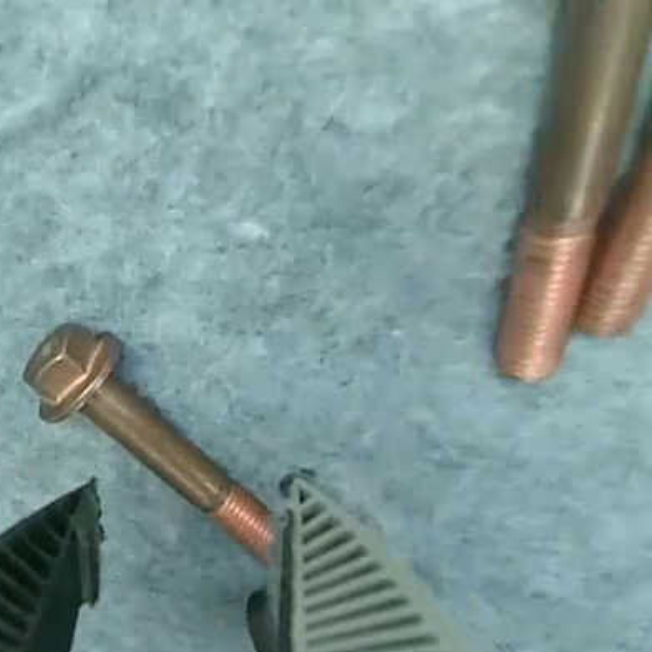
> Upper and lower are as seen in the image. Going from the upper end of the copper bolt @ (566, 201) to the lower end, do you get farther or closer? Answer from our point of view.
Farther.
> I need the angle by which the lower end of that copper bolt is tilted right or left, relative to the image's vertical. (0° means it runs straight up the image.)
13 degrees left.
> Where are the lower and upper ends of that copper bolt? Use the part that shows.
(522, 379) and (611, 0)
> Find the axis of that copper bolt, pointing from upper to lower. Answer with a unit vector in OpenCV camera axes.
[-0.02, 0.82, 0.57]
